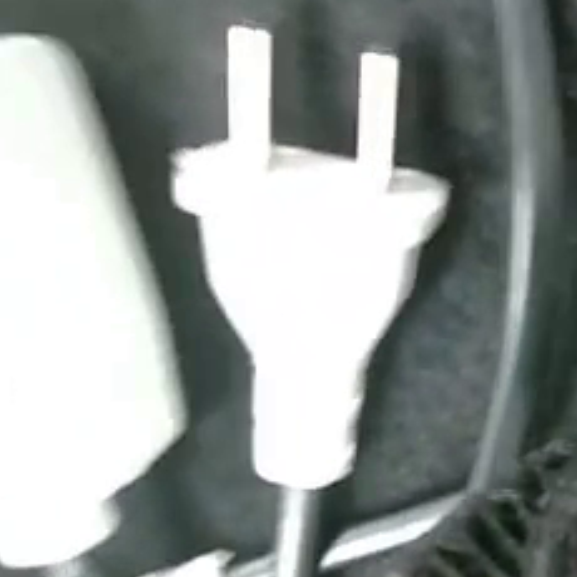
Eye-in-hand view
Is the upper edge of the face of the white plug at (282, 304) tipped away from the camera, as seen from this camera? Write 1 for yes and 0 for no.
0

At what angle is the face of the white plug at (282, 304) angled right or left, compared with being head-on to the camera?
15 degrees left.

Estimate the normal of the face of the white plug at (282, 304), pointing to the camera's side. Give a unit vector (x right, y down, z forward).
x=-0.22, y=0.49, z=-0.84

